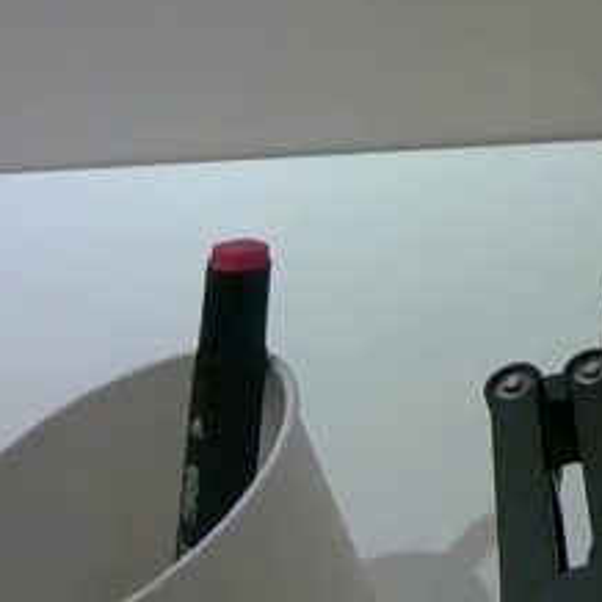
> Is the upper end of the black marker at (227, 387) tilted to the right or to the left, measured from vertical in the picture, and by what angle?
right by 7 degrees
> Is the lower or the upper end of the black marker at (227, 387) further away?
lower
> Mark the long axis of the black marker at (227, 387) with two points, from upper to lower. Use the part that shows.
(244, 241) and (207, 549)
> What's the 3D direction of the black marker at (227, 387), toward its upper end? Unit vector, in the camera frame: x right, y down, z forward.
[0.04, -0.92, -0.39]
